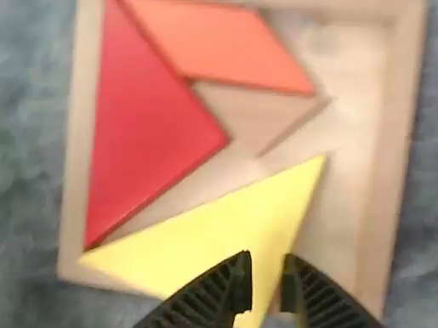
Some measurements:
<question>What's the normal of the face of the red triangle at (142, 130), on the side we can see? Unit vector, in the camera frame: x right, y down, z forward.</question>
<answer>[-0.27, -0.02, -0.96]</answer>
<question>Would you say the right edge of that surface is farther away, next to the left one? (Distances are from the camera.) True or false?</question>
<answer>False</answer>
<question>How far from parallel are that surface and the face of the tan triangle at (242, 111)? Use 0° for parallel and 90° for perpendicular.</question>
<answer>6 degrees</answer>
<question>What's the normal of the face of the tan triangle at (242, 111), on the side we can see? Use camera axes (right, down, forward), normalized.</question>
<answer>[-0.33, 0.06, -0.94]</answer>
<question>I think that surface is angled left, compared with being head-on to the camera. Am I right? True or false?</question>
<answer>True</answer>
